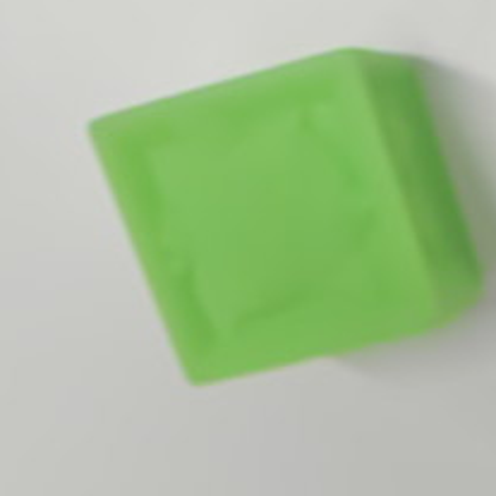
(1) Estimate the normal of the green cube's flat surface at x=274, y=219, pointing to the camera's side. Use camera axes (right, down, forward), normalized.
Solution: (-0.33, 0.11, -0.94)
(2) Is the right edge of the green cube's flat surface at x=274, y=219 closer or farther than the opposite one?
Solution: Closer
